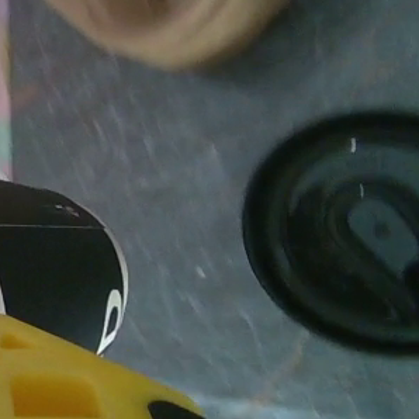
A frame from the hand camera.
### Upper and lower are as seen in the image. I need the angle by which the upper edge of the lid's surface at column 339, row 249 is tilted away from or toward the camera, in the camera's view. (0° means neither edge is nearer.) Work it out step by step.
Normal (right, down, forward): x=-0.25, y=0.04, z=-0.97
Result: 6° toward the camera.

